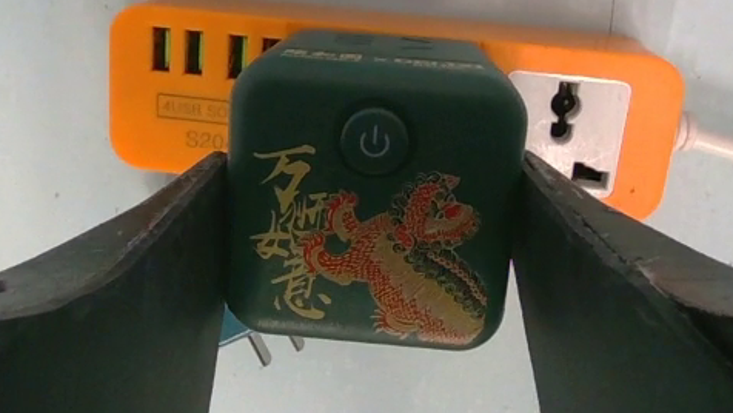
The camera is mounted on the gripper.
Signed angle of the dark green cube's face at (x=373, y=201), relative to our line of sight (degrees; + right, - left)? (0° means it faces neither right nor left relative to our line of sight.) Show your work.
Normal (right, down, forward): [-0.02, 0.32, -0.95]
Result: -1
